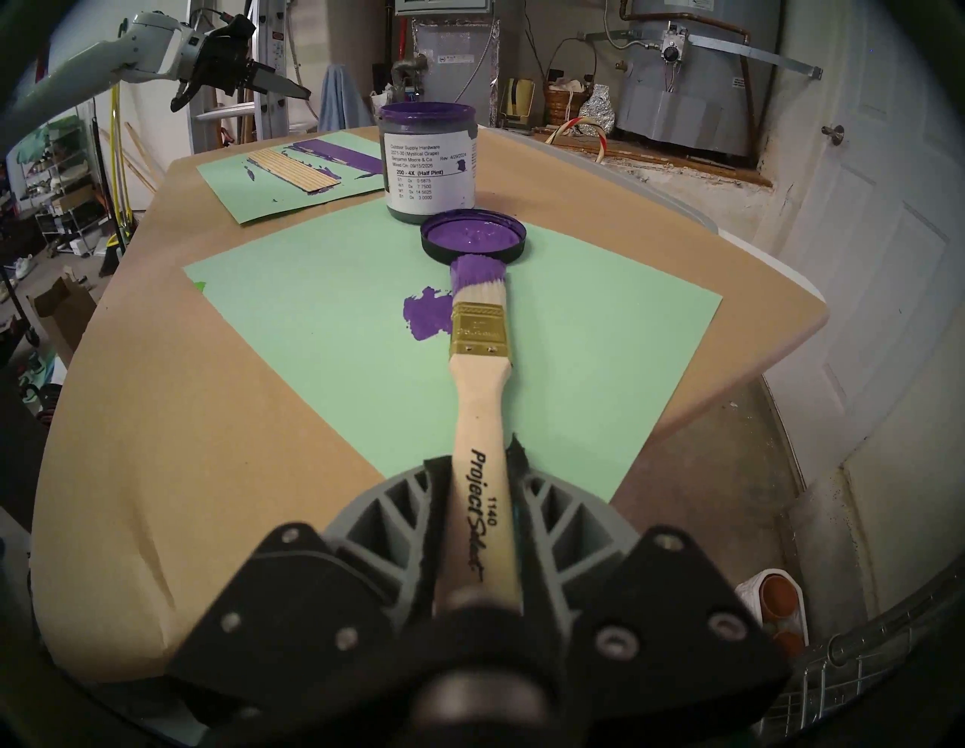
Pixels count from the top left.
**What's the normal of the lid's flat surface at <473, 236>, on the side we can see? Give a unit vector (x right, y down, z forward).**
[0.02, -0.68, -0.73]

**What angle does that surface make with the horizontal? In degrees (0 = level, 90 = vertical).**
3 degrees.

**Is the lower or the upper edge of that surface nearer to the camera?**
Lower.

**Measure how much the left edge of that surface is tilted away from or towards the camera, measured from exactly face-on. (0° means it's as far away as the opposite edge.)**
1 degree towards.

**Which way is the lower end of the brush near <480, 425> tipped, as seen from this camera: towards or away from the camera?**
Towards.

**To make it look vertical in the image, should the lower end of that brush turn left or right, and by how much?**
Turn it 1 degree left.

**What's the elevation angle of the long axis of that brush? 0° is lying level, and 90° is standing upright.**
0 degrees.

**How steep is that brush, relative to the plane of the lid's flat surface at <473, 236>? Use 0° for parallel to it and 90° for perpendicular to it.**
2 degrees.

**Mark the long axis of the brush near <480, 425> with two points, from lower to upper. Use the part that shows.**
<483, 610> and <478, 254>

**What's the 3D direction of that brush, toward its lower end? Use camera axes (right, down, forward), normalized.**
[0.02, 0.71, -0.71]

